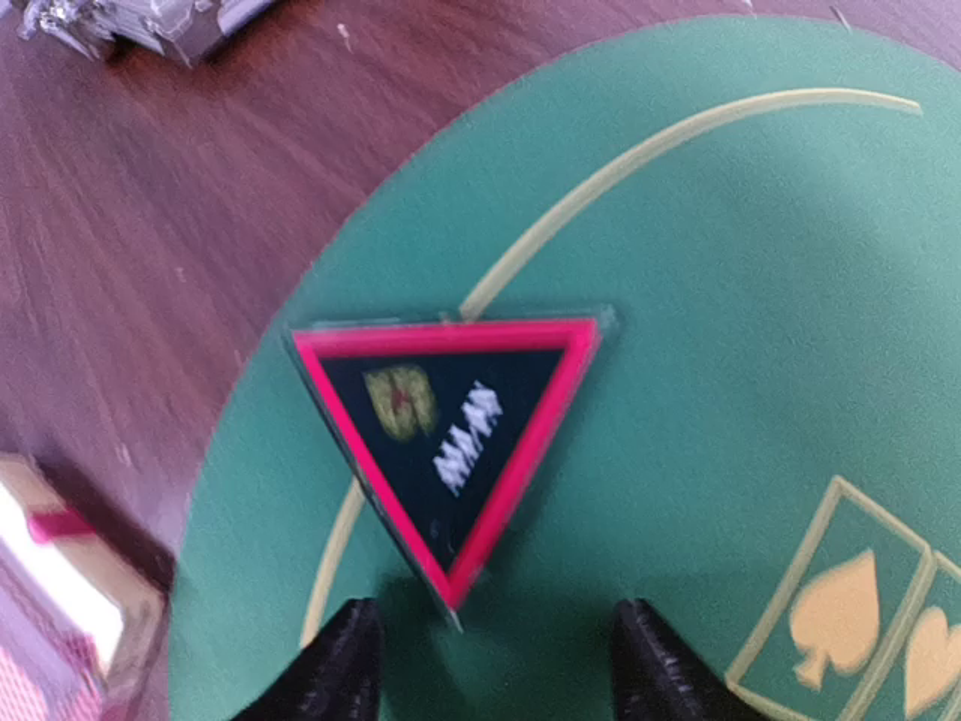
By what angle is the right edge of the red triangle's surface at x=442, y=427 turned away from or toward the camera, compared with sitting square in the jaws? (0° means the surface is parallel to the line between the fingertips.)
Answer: 0 degrees
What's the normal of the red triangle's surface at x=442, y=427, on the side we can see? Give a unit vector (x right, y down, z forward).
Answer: (-0.03, -0.22, -0.97)
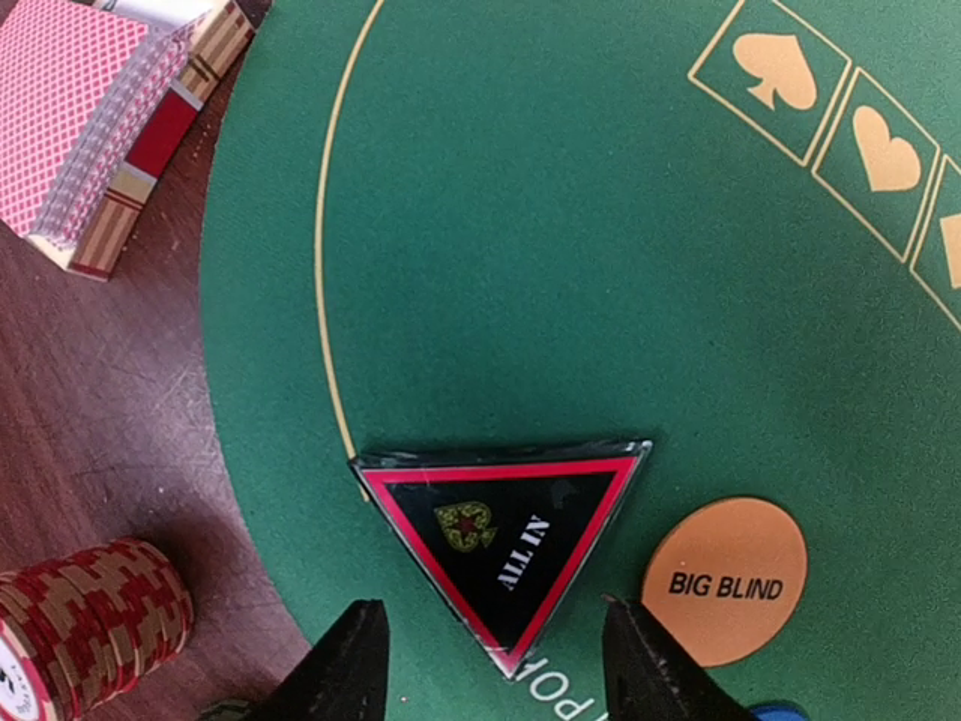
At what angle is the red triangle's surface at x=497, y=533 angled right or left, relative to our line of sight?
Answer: 0 degrees
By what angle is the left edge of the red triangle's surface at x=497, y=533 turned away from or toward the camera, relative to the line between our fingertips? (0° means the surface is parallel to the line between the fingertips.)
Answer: 0 degrees
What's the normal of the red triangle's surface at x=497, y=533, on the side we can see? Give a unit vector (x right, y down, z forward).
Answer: (-0.03, 0.00, -1.00)
